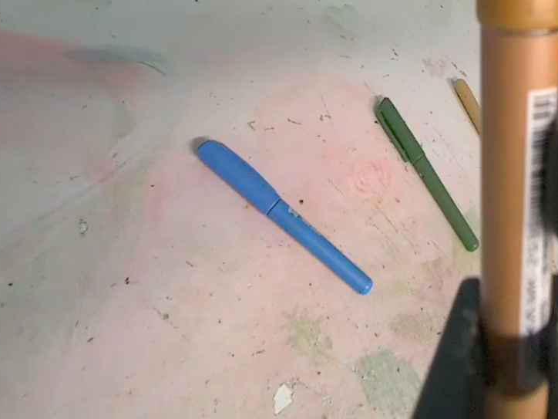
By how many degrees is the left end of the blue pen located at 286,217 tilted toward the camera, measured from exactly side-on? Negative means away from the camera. -3
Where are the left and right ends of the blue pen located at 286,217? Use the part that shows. 201,141 and 369,291
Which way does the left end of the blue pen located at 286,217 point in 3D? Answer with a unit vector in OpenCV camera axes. x=-0.75, y=-0.66, z=0.06
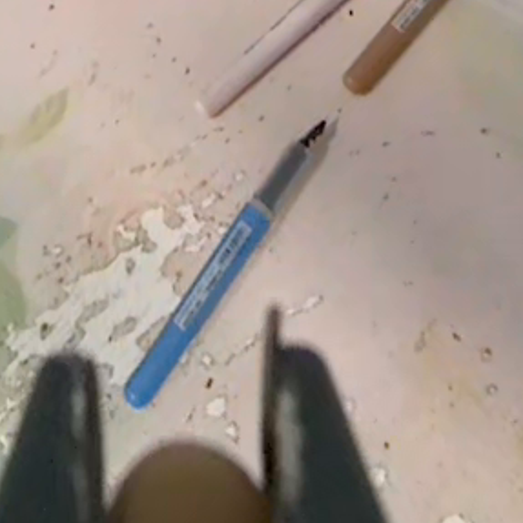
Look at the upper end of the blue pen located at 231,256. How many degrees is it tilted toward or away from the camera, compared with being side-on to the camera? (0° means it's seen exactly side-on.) 5 deg away
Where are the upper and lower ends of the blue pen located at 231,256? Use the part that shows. 326,117 and 130,405
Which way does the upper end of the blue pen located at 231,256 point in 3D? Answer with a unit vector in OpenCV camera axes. x=0.61, y=-0.78, z=0.10
